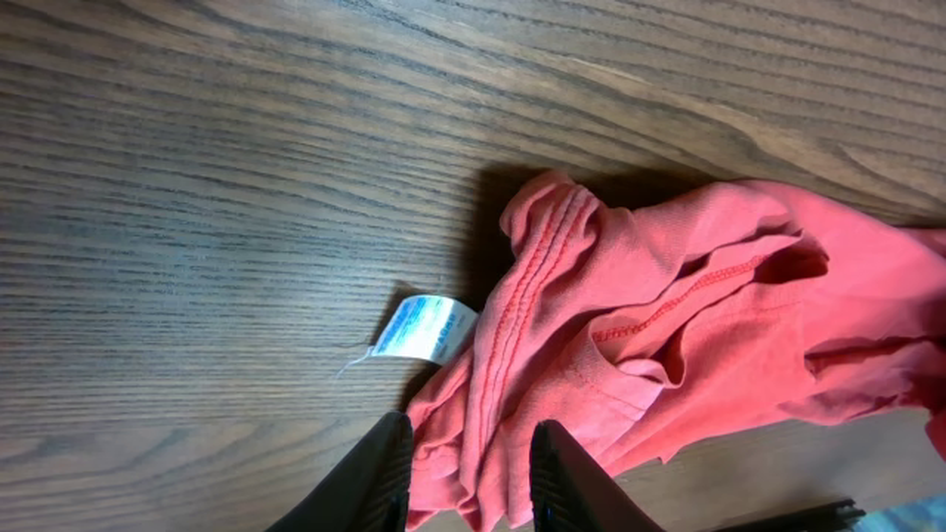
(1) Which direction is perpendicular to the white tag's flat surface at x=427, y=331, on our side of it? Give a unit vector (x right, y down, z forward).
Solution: [0.31, 0.56, -0.77]
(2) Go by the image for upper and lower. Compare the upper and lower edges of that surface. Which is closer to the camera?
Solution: the upper edge
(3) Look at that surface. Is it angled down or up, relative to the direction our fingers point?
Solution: down
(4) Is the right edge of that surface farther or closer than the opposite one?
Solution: farther
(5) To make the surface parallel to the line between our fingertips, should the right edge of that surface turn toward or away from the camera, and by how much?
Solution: turn it toward the camera by 18 degrees
